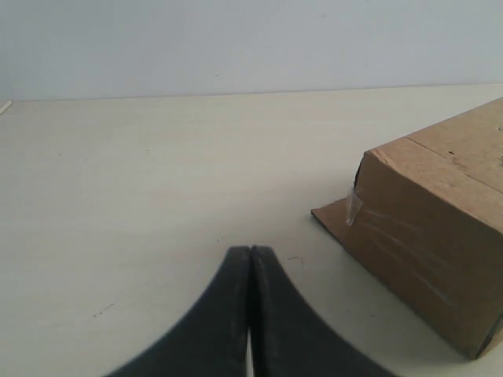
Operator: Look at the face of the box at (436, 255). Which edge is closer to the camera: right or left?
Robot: The right edge.
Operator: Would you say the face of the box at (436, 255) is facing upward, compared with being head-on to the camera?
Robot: No.
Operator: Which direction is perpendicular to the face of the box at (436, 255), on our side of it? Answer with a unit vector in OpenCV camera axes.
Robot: (-0.86, 0.27, -0.43)
